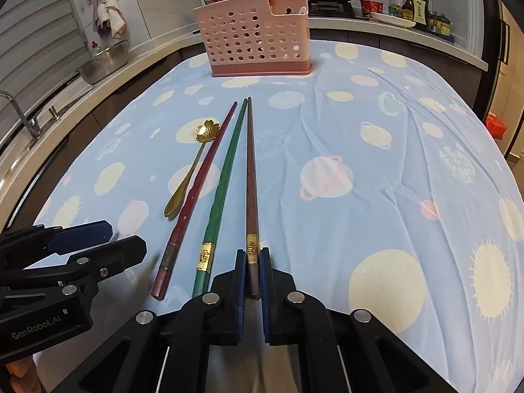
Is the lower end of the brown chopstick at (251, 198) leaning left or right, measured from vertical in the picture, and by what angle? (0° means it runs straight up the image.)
right by 1°
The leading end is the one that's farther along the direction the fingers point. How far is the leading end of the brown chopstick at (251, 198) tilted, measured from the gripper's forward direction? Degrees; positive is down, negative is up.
-36
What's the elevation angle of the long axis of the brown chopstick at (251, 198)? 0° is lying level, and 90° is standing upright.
2°
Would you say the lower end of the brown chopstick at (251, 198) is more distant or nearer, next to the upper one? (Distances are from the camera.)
nearer
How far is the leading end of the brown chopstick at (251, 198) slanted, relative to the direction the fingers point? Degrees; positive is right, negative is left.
-2
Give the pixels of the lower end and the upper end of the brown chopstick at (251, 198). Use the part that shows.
(253, 299) and (249, 97)
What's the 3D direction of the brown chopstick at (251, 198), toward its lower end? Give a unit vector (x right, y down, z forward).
[0.05, 0.76, -0.65]
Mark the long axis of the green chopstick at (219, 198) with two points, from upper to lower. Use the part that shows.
(246, 99) and (198, 298)
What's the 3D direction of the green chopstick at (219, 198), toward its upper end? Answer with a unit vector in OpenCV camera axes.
[0.07, -0.78, 0.62]
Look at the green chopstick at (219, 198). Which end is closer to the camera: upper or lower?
the lower end
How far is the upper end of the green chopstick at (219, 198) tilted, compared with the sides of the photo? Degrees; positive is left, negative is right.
-13
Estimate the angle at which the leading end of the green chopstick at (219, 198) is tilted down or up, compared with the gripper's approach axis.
up by 39°
